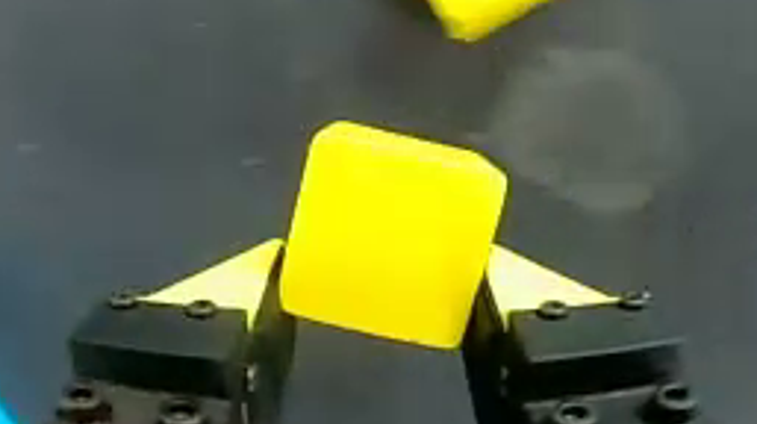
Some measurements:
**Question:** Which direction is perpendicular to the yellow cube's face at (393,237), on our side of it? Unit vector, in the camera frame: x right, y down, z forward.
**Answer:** (-0.09, 0.27, -0.96)

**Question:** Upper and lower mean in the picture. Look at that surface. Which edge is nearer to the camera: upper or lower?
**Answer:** Upper

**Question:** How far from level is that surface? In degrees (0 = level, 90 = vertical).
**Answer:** 9°

